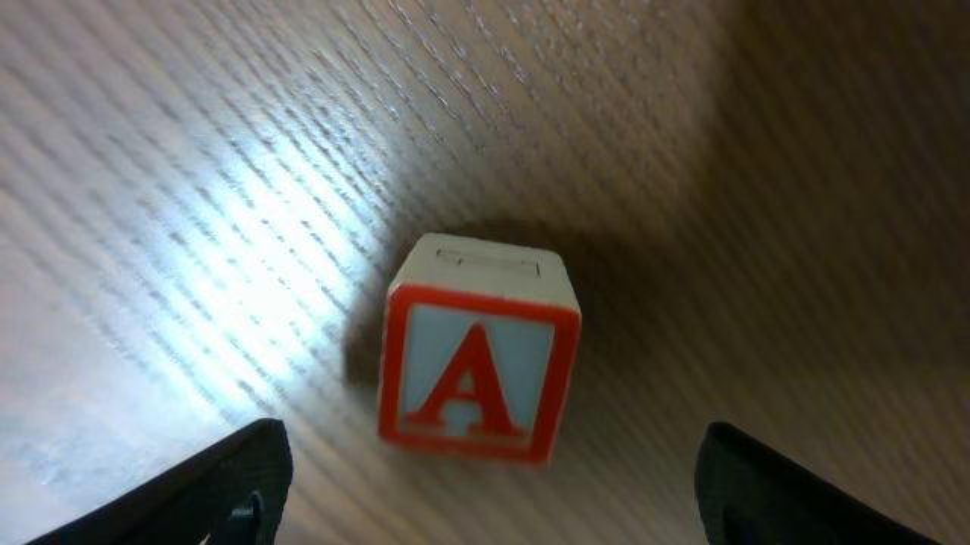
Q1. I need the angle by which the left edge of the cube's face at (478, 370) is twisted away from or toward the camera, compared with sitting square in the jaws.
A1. Away from the camera by 1°

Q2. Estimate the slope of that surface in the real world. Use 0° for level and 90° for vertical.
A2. 1°

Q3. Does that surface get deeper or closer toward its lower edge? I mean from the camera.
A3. Deeper

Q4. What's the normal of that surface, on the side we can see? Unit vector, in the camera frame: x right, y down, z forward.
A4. (-0.02, 0.30, -0.95)

